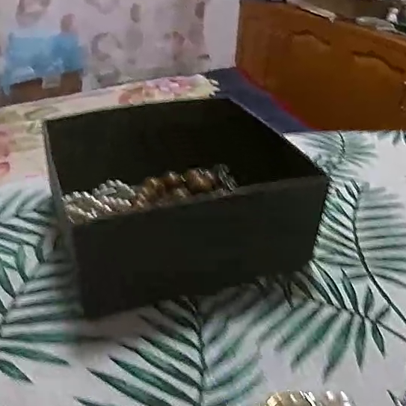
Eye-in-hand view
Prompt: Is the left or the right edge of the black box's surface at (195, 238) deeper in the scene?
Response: right

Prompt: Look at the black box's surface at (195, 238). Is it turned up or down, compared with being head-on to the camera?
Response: down

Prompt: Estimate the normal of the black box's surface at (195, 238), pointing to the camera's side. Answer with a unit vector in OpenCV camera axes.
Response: (0.37, 0.52, -0.77)

